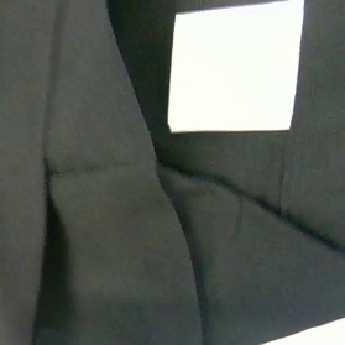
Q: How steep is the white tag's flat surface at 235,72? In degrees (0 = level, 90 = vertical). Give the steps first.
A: Normal (right, down, forward): x=-0.10, y=0.05, z=-0.99
Up: x=-0.12, y=0.08, z=-0.99
Result: 2 deg
